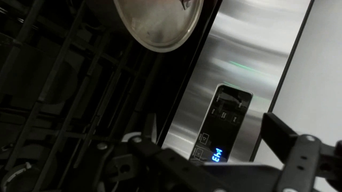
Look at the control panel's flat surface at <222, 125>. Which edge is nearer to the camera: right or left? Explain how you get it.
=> Normal (right, down, forward): x=-0.39, y=-0.21, z=-0.90
Result: Right.
